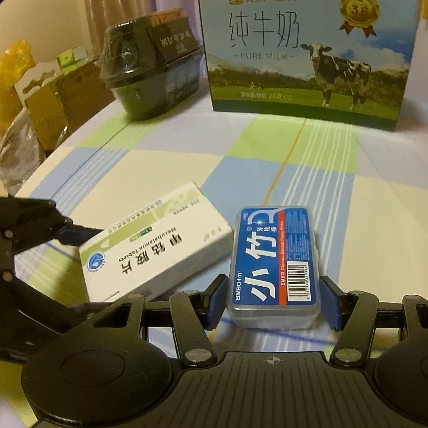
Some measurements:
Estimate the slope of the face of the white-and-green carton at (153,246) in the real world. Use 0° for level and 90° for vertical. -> 2 degrees
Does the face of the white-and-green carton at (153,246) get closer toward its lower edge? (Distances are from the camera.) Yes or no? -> yes
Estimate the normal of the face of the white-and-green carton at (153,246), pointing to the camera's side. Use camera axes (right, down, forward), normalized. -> x=-0.16, y=-0.68, z=-0.72
